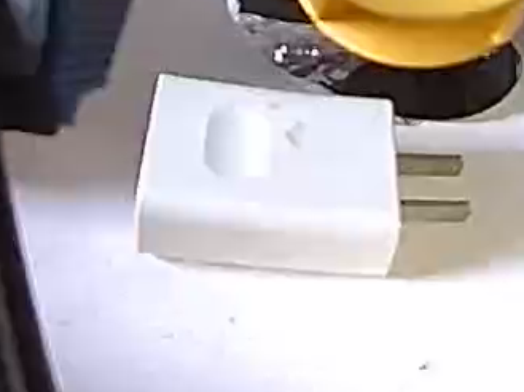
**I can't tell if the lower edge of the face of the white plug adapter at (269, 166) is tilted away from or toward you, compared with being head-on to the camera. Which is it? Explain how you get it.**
Normal (right, down, forward): x=0.07, y=-0.53, z=-0.85
Result: Toward

